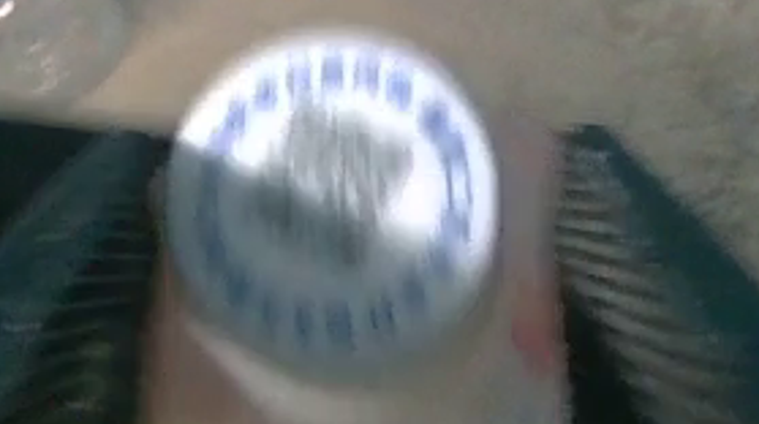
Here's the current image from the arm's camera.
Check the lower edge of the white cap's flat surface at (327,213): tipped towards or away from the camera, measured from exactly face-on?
Towards the camera
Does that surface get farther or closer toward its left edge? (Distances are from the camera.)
Farther
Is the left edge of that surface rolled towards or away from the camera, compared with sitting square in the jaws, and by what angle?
Away from the camera by 6°
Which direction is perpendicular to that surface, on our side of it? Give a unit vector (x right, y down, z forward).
[-0.09, -0.24, -0.97]
